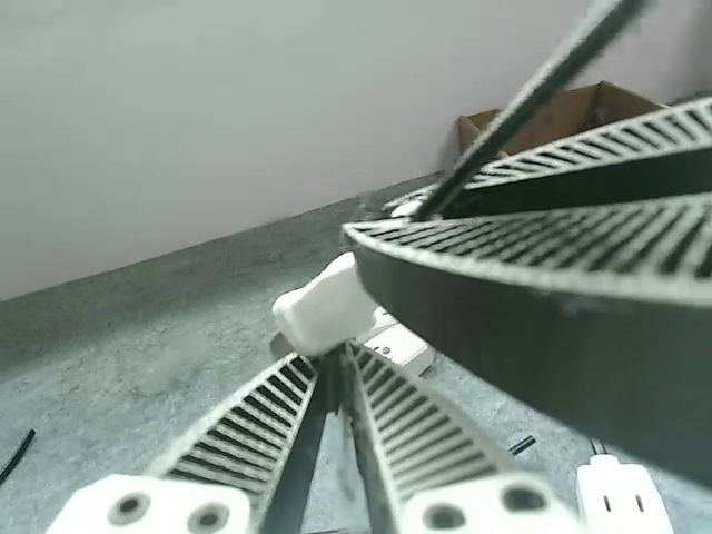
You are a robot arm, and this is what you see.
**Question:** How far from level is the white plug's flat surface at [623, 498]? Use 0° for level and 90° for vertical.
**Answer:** 2°.

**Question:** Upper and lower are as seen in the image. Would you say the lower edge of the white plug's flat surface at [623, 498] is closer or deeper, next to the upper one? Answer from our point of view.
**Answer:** Closer.

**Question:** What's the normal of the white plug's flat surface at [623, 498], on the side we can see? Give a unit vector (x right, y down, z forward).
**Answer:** x=-0.22, y=-0.81, z=-0.55

